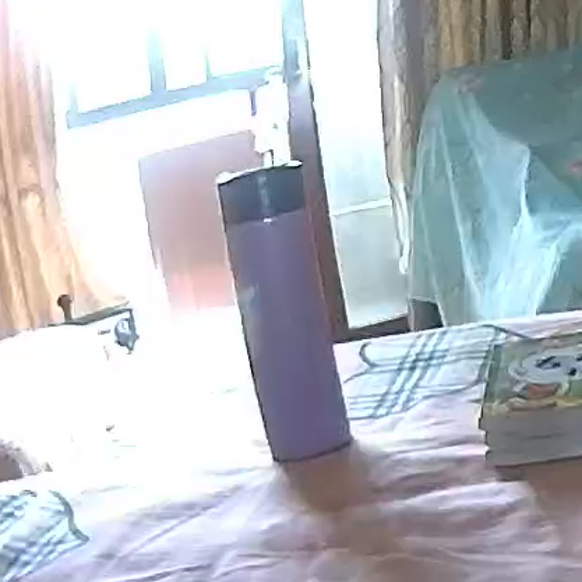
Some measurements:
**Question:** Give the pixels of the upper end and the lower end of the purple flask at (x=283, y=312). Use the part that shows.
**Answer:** (x=264, y=166) and (x=310, y=457)

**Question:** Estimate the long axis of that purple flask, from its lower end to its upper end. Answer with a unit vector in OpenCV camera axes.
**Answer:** [-0.17, -0.98, -0.08]

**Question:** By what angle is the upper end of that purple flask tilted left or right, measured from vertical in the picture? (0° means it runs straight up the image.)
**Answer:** 9 degrees left

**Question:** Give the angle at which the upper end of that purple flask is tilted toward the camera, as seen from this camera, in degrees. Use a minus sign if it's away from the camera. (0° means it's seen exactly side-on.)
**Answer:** 6

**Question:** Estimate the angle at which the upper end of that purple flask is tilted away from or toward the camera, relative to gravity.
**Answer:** 4 degrees away

